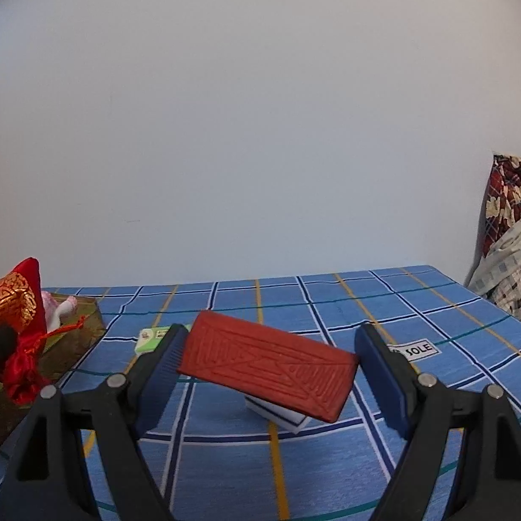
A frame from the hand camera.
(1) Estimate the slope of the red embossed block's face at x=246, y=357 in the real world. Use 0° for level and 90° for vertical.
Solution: 37°
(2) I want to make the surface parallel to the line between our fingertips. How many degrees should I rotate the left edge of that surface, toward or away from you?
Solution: turn it 3° toward me
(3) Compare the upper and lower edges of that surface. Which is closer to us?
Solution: lower
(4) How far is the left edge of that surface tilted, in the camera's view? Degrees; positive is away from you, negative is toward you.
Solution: 7
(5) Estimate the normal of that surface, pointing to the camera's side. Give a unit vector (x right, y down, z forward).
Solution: x=-0.07, y=-0.59, z=-0.81
